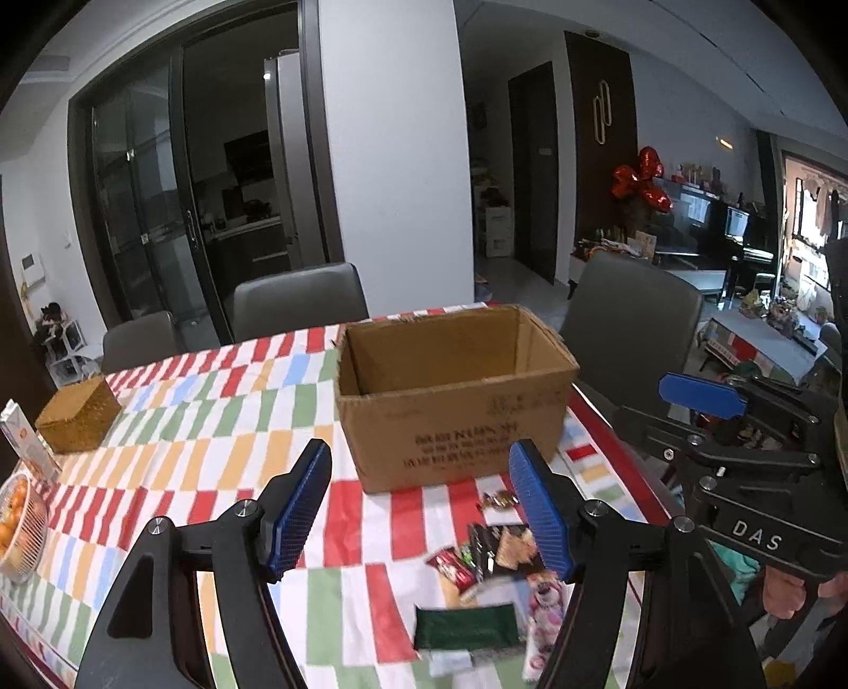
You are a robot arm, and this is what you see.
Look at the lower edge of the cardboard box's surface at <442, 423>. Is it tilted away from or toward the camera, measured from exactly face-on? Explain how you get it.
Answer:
Normal (right, down, forward): x=0.13, y=0.52, z=-0.85
Result: away
